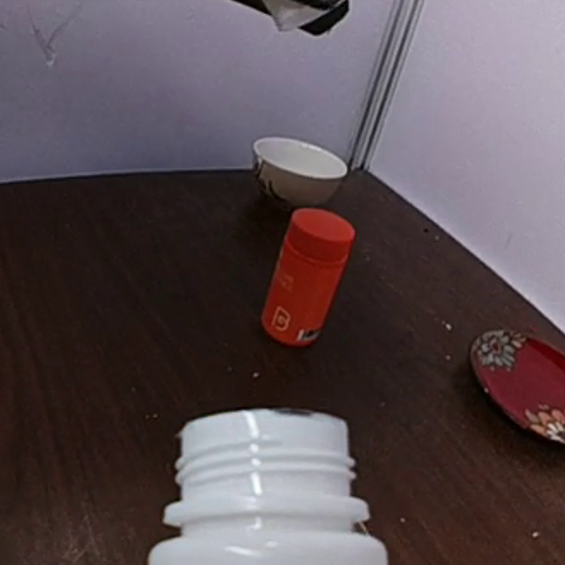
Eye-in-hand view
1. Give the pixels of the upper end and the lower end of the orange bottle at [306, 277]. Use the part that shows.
[328, 211] and [284, 342]
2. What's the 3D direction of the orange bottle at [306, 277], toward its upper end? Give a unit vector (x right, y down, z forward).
[0.26, -0.84, -0.48]
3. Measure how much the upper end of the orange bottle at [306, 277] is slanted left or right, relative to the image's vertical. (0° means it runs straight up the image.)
Right by 19 degrees.
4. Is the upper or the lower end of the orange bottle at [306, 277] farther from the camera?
Lower.
